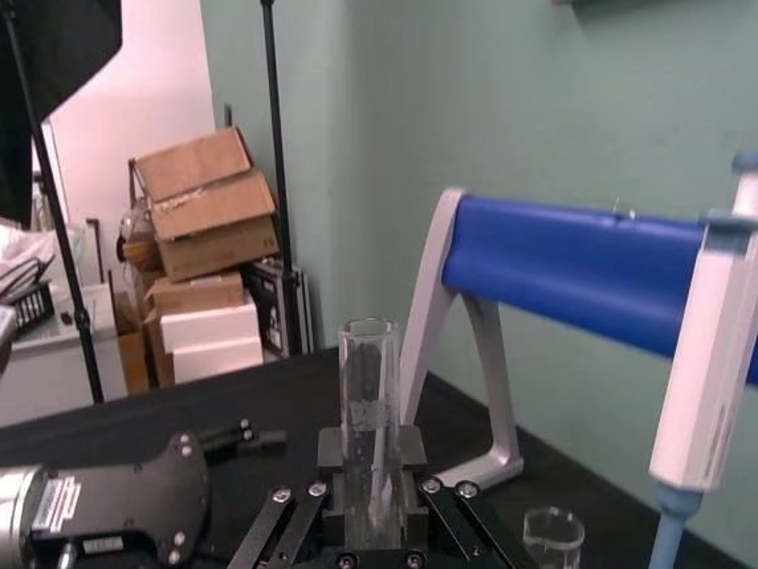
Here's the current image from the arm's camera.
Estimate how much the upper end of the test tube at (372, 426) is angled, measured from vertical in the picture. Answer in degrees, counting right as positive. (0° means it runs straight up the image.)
-1
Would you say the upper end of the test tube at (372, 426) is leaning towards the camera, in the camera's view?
Yes.
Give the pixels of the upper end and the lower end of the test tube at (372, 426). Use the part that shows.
(370, 318) and (375, 548)
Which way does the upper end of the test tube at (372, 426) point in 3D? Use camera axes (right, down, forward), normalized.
(-0.02, -0.99, -0.11)
